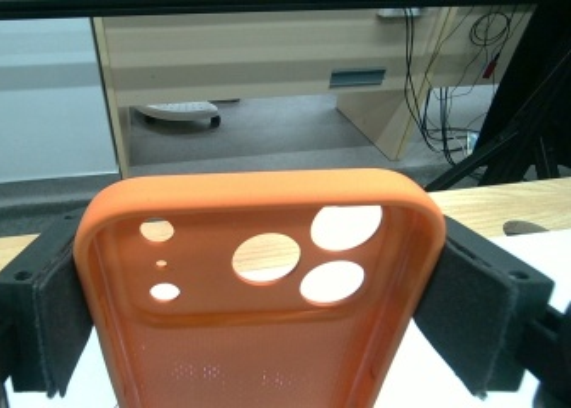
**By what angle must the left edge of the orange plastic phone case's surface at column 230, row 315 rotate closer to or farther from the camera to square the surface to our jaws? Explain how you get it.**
Normal (right, down, forward): [0.21, 0.48, -0.85]
Line between the fingertips: [0.98, 0.00, 0.19]
Result: Turn it farther from the camera by 3°.

